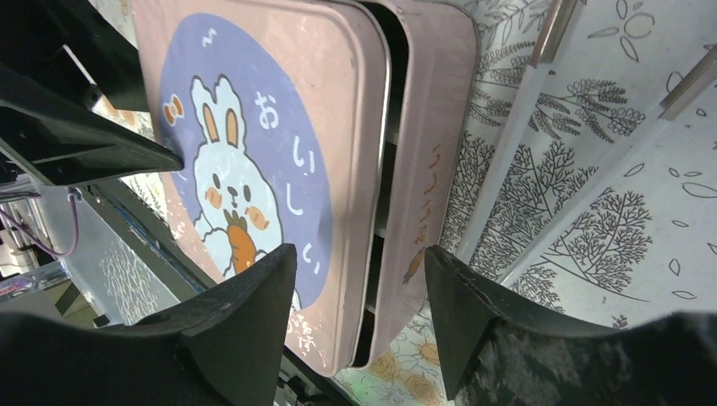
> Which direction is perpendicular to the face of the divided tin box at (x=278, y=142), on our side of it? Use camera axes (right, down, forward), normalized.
x=-0.68, y=0.32, z=-0.66
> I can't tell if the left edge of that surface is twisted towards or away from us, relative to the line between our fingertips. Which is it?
away
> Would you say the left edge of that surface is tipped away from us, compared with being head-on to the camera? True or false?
true
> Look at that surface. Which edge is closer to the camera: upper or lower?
upper
